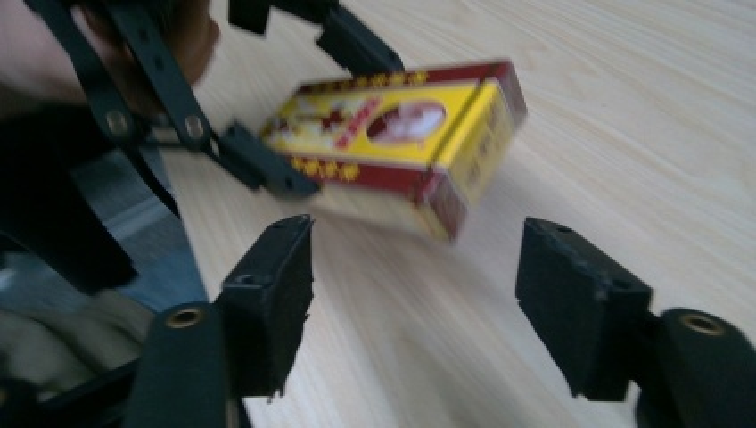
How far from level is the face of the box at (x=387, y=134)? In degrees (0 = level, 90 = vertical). 17 degrees
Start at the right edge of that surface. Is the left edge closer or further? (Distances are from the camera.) further
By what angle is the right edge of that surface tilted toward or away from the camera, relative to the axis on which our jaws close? 28 degrees toward
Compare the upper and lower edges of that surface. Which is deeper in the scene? upper
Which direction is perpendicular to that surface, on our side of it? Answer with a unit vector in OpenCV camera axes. (-0.46, -0.58, -0.67)
